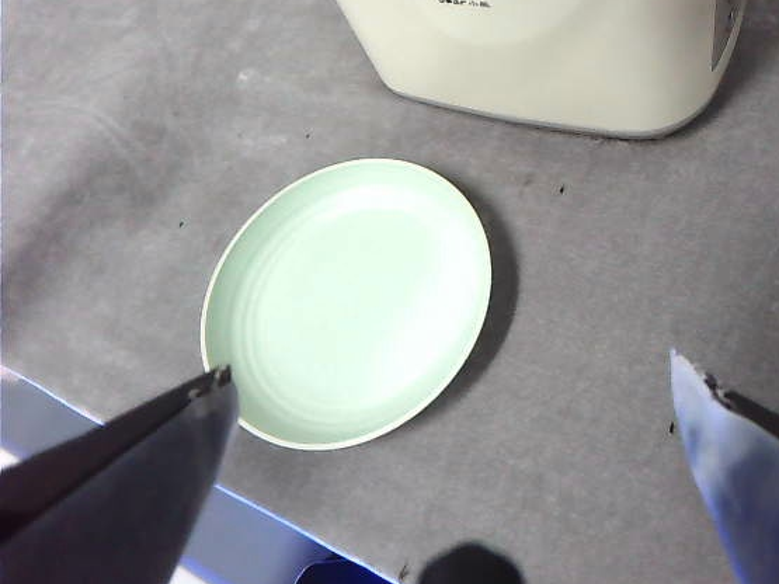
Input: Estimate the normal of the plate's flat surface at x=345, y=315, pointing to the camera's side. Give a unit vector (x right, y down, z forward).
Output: [-0.40, -0.36, -0.84]
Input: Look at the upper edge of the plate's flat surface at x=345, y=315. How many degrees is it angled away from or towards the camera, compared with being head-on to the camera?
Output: 21 degrees away.
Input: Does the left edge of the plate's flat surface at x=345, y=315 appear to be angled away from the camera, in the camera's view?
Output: Yep.
